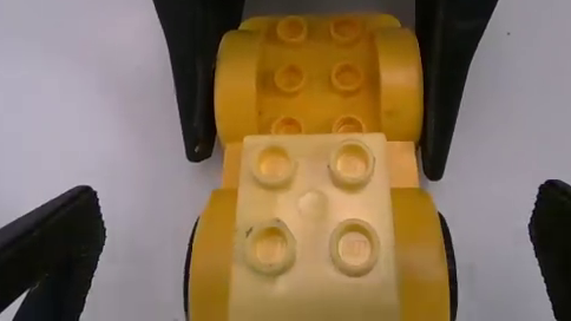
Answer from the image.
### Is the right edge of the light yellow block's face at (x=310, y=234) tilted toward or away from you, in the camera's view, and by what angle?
Toward me by 4 degrees

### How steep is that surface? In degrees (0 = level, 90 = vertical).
3 degrees

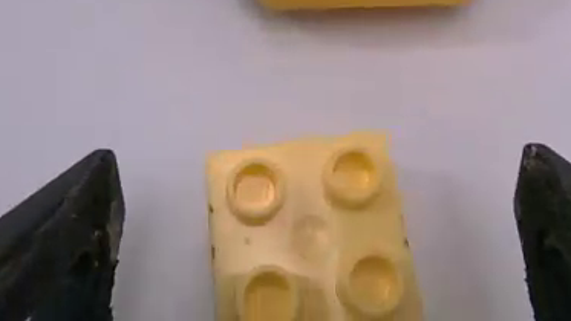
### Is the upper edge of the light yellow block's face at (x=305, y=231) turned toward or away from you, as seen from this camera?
Away from me

